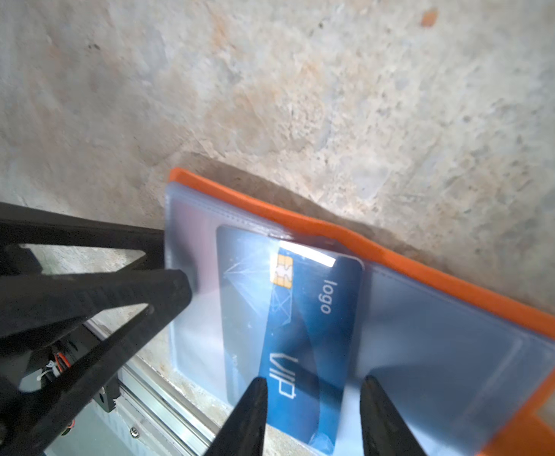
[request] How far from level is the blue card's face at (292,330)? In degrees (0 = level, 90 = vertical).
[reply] 3 deg.
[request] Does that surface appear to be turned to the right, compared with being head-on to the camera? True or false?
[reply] False.
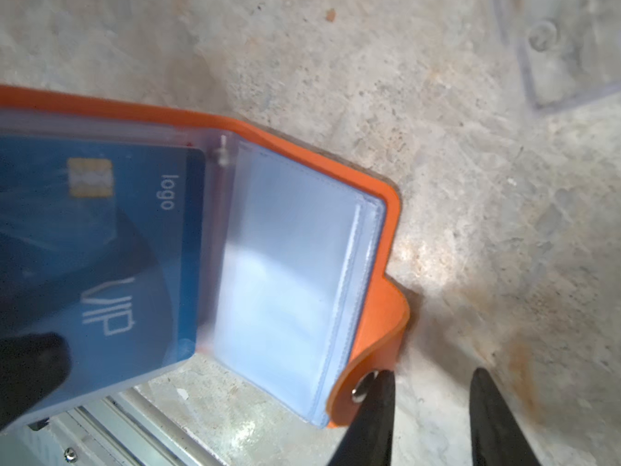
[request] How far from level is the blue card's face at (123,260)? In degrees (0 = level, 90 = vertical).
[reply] 75 deg.
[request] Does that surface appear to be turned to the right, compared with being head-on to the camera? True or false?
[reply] True.
